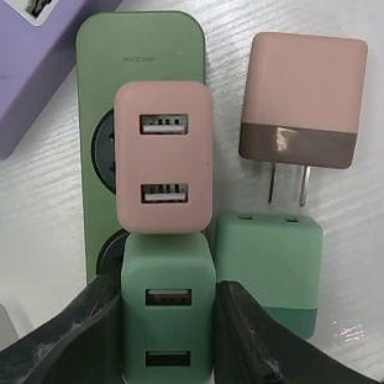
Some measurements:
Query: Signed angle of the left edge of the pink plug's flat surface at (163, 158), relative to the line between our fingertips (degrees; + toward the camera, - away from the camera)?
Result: 3
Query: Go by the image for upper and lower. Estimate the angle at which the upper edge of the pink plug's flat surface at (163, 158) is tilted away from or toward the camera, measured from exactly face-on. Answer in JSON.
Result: {"direction": "toward", "degrees": 1}
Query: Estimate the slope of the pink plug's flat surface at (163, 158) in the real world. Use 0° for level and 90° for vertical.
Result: 10 degrees
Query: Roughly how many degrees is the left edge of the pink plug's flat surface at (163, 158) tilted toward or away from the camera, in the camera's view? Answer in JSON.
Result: {"direction": "toward", "degrees": 2}
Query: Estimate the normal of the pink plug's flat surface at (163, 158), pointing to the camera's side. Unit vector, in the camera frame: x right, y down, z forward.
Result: x=0.09, y=0.09, z=-0.99
